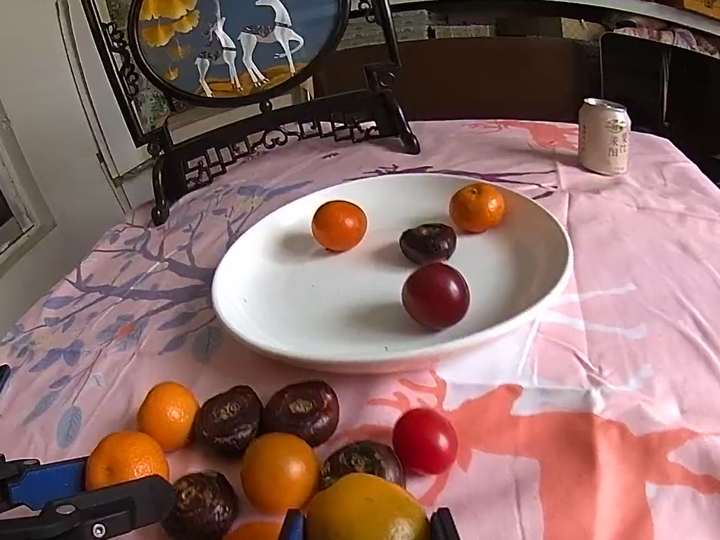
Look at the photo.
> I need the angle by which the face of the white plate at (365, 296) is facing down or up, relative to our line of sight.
54° up
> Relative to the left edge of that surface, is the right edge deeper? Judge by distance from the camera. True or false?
false
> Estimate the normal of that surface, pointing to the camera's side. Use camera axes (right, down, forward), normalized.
x=-0.19, y=-0.83, z=-0.53
